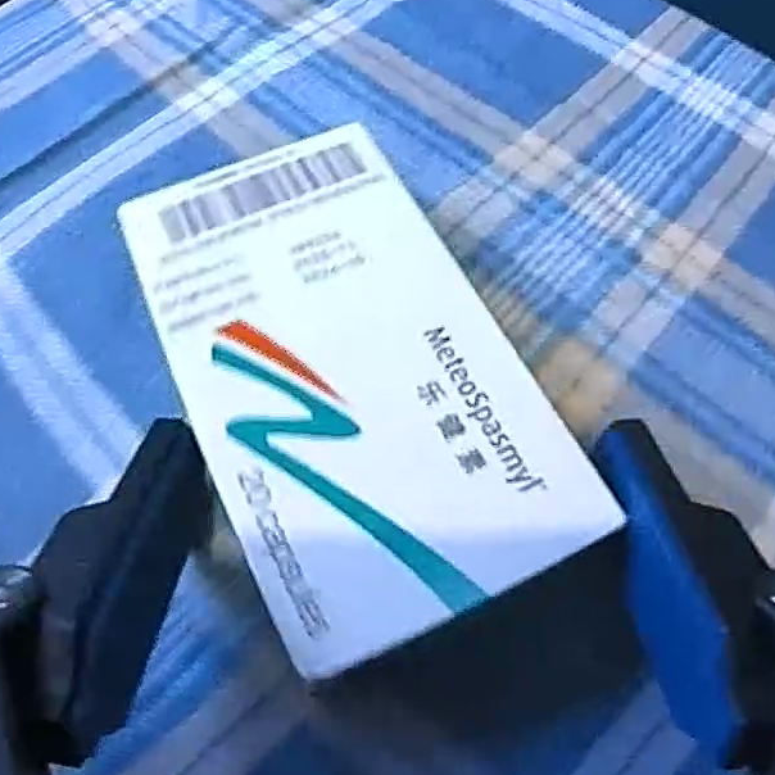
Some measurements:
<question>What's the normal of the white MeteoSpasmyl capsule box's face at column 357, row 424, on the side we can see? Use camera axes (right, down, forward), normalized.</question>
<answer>[-0.02, -0.48, -0.87]</answer>
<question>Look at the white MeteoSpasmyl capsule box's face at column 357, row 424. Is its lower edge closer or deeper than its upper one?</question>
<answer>Closer</answer>
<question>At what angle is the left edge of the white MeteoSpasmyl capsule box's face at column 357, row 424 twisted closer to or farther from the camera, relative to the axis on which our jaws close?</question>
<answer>Farther by 1°</answer>
